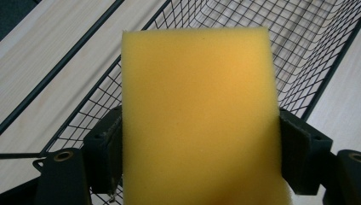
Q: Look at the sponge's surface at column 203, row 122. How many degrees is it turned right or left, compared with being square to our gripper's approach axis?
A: 2° right
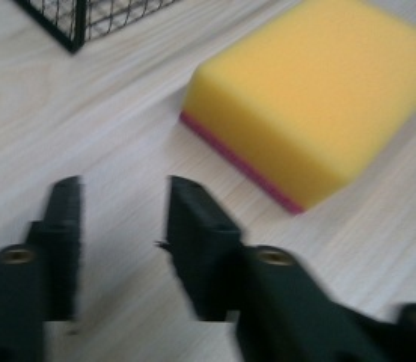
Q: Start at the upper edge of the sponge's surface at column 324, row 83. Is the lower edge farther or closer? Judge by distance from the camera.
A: Closer
